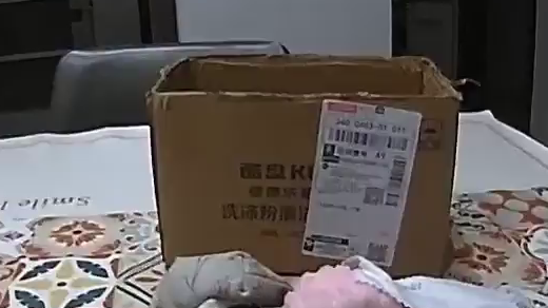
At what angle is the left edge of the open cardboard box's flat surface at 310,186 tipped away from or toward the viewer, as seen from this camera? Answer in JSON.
{"direction": "away", "degrees": 1}
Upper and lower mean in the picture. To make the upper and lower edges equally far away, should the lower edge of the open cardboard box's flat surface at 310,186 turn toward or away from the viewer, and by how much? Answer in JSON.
{"turn": "toward", "degrees": 23}
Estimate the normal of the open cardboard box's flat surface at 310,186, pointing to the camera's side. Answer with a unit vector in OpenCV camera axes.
(-0.07, 0.35, -0.94)
